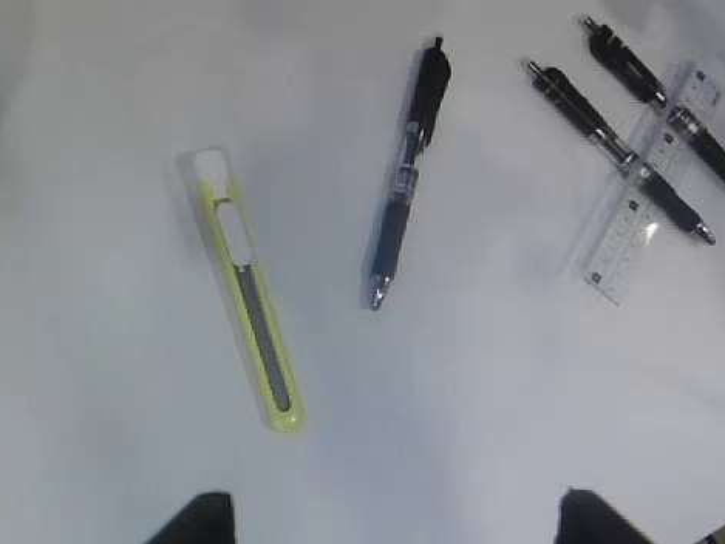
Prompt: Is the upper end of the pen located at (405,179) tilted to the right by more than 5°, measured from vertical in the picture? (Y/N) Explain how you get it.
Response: Ends: upper (442,38); lower (371,309)
Result: Y

